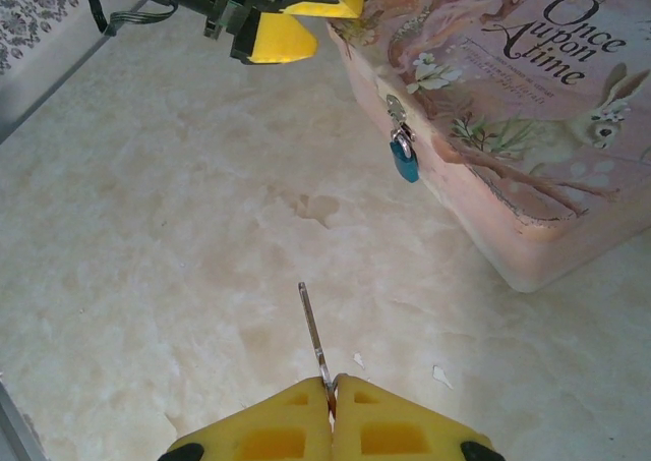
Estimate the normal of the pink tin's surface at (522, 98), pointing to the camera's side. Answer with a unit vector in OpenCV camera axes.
x=-0.32, y=-0.49, z=-0.81
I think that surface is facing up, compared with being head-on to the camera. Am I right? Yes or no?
Yes
